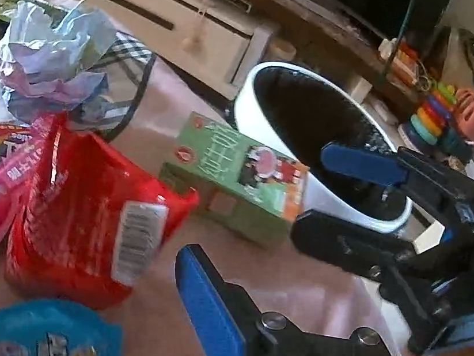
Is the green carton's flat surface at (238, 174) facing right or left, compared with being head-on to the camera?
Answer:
right
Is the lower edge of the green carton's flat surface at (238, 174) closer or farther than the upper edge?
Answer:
closer
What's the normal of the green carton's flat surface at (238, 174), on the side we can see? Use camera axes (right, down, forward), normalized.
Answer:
x=0.35, y=-0.57, z=-0.74
